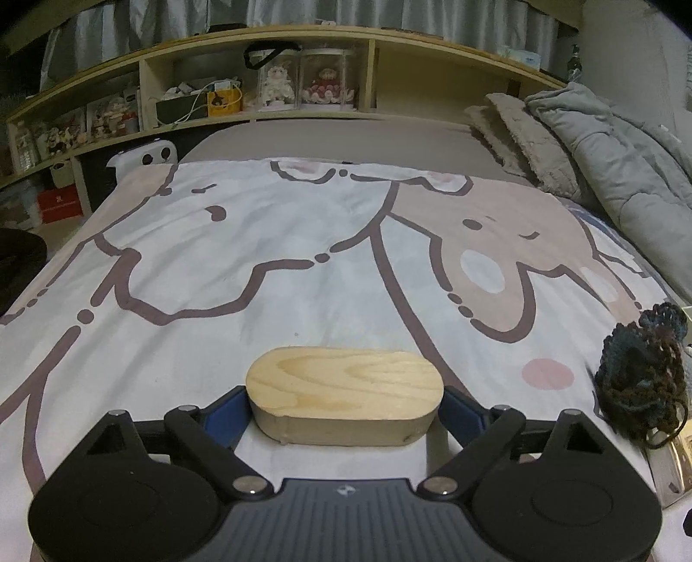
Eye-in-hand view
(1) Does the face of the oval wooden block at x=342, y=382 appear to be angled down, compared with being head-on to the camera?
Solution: No.
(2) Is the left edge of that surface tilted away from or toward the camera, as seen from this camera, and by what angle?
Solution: 4 deg toward.
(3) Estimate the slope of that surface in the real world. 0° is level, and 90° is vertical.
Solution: 4 deg.
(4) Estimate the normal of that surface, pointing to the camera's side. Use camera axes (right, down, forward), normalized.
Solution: [0.07, -0.83, -0.55]
